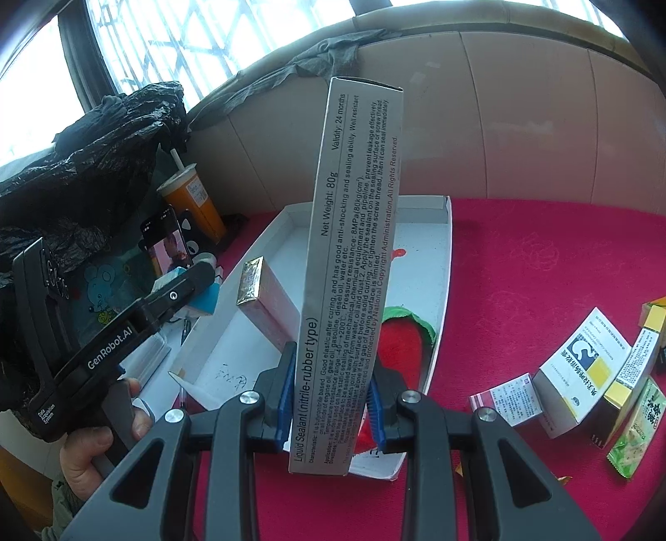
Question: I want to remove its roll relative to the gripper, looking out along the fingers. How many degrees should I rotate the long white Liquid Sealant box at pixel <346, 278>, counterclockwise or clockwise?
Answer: turn it 7 degrees counterclockwise

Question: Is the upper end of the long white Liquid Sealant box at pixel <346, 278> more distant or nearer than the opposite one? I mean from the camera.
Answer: nearer

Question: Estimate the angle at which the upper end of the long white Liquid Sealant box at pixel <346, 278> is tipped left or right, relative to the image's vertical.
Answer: 8 degrees right

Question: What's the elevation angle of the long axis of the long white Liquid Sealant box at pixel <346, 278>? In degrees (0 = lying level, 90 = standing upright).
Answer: 45 degrees

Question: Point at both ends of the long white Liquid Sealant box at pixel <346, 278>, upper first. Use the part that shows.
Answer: <369, 80> and <315, 476>

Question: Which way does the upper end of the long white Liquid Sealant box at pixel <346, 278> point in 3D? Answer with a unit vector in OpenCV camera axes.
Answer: (0.13, -0.99, -0.10)

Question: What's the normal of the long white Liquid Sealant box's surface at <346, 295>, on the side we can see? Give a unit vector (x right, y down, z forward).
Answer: (0.05, 0.11, -0.99)

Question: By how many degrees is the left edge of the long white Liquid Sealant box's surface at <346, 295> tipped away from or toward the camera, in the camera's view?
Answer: 6 degrees toward the camera

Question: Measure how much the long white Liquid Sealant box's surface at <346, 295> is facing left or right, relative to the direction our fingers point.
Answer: 2 degrees right

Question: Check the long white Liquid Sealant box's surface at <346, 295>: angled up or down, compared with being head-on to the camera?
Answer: down

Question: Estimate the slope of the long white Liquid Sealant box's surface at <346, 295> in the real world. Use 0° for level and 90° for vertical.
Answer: 56 degrees

